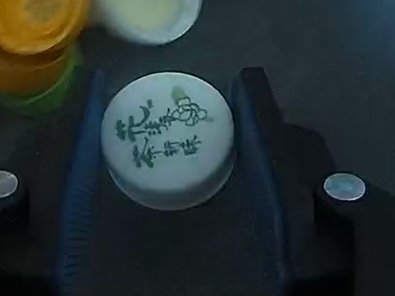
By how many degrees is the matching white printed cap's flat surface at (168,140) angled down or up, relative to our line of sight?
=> Up by 14°
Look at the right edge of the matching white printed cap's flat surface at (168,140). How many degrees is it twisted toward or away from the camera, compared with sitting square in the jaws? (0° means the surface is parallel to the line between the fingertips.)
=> Toward by 5°
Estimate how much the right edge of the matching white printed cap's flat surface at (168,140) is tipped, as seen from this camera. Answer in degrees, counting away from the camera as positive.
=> -4
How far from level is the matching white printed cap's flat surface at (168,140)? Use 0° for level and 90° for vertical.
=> 6°
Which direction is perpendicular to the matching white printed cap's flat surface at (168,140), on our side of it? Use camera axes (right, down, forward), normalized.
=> (-0.03, -0.23, -0.97)
